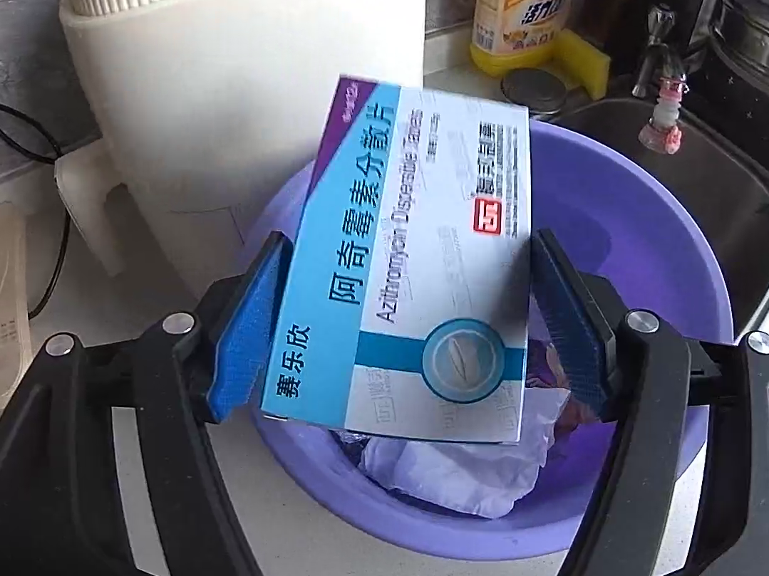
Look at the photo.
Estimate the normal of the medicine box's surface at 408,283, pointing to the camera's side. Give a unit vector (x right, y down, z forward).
[0.07, -0.19, -0.98]
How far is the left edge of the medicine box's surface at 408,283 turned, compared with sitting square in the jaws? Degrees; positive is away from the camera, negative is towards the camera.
-6
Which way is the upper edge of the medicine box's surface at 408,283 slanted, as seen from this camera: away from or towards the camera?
away
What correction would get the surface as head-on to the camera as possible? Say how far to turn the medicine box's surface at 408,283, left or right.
turn it 7 deg left
